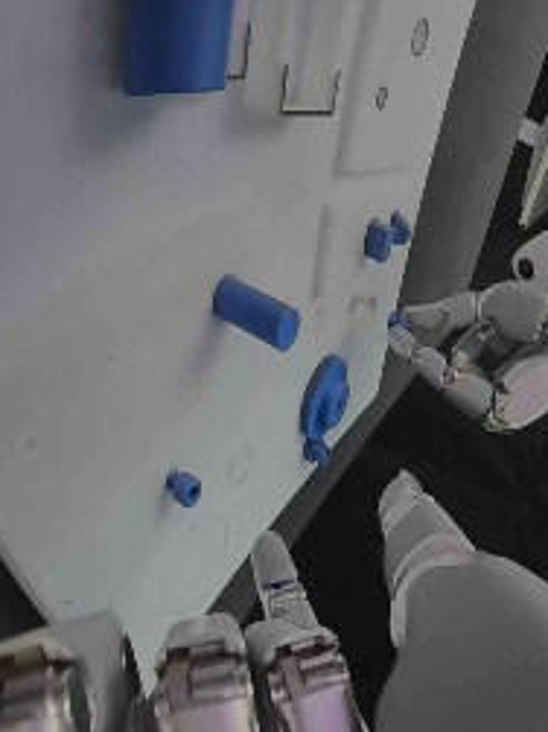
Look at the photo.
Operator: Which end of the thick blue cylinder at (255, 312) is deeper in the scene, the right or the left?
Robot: the left end
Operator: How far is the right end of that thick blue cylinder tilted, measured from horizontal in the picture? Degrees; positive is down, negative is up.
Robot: 27
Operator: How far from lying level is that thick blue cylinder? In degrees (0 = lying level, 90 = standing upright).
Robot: 87°
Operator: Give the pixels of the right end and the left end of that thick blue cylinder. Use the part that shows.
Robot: (296, 334) and (214, 292)
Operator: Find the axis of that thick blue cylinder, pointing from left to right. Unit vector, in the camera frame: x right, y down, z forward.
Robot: (0.77, 0.37, -0.52)
